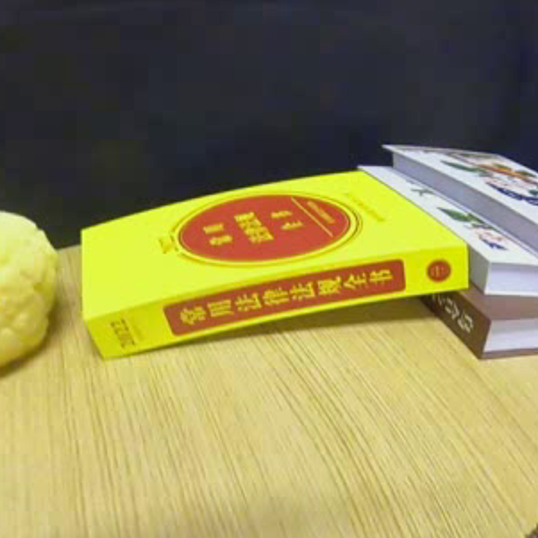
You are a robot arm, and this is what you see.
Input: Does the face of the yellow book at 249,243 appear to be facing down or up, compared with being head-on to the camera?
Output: Up
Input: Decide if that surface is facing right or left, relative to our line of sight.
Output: Left
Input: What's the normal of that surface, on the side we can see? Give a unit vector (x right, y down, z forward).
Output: x=-0.17, y=-0.85, z=-0.50
